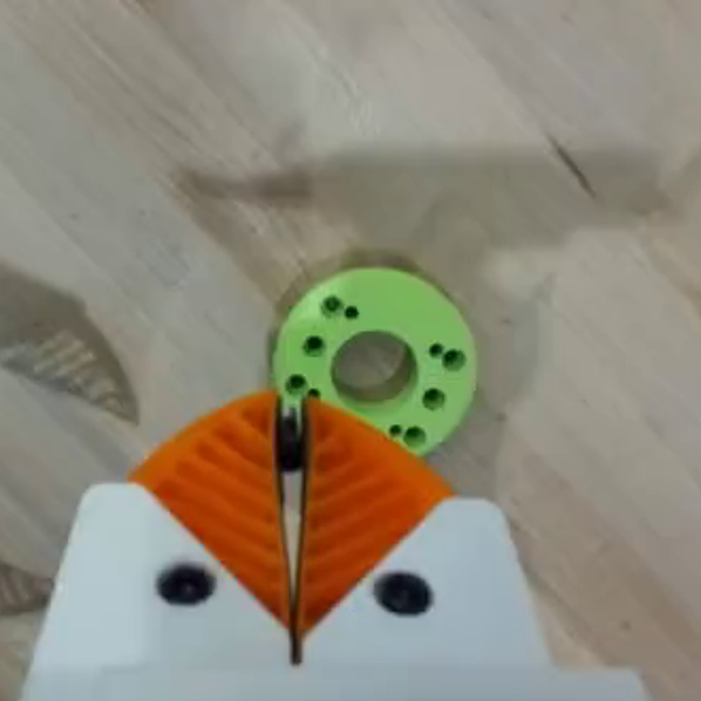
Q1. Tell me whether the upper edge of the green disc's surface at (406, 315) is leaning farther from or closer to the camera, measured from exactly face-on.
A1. Closer

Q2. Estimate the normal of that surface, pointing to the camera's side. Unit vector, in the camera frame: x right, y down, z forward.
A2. [0.01, 0.24, -0.97]

